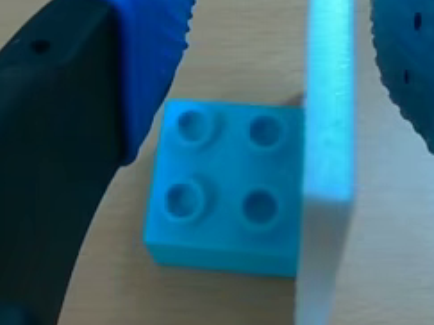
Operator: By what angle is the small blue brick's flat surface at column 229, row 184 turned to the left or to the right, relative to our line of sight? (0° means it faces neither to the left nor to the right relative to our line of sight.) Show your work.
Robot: Normal (right, down, forward): [-0.11, -0.27, -0.96]
Result: 5 deg to the left
